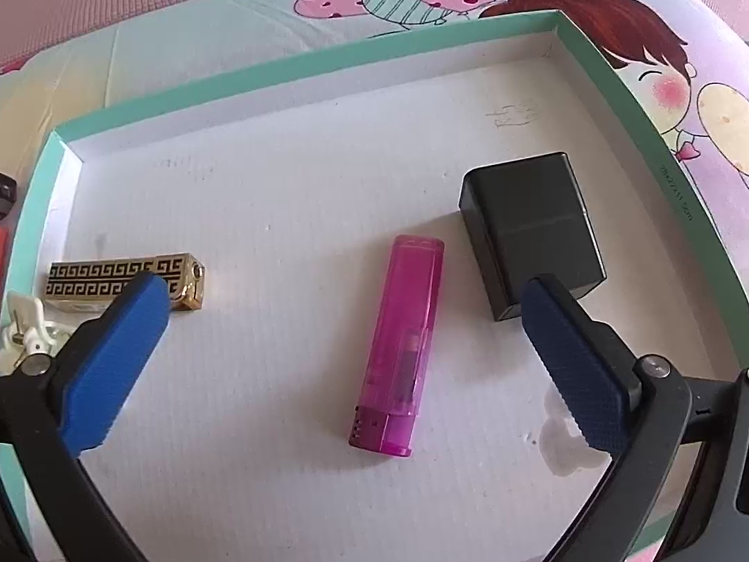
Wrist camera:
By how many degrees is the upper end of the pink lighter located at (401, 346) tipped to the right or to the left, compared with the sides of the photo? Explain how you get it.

Ends: upper (421, 236); lower (376, 454)
Result: 11° to the right

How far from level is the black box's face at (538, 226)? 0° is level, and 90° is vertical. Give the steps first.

Normal (right, down, forward): (-0.08, -0.23, -0.97)
Up: (-0.08, -0.35, -0.93)
Result: 7°

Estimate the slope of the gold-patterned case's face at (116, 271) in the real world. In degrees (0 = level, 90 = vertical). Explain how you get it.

Normal (right, down, forward): (-0.09, -0.34, -0.94)
Up: (-0.08, -0.35, -0.93)
Result: 1°

